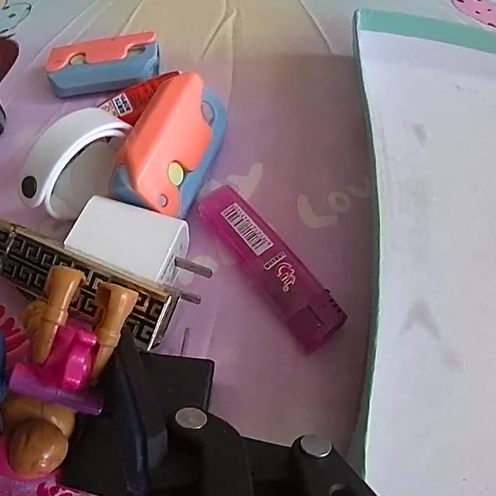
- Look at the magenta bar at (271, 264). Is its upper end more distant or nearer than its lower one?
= More distant.
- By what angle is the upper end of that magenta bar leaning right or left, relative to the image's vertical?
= 39° left.
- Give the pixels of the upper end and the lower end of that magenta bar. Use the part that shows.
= (209, 192) and (329, 338)
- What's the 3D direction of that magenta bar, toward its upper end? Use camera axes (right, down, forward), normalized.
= (-0.60, -0.69, 0.41)
